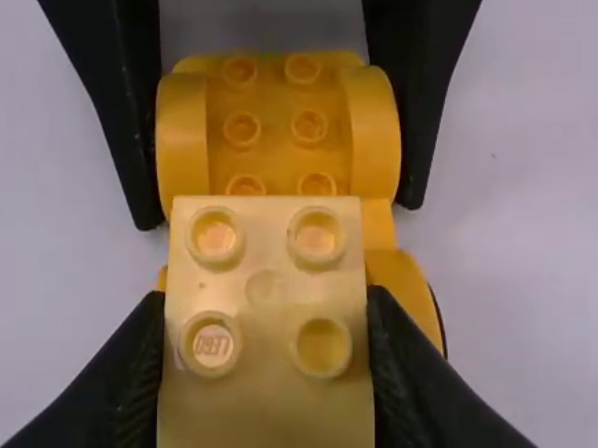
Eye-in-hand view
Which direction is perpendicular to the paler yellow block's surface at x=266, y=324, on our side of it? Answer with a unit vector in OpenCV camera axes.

x=0.02, y=-0.20, z=-0.98

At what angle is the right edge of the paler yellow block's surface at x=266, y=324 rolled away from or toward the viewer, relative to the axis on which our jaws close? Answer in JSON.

{"direction": "toward", "degrees": 2}

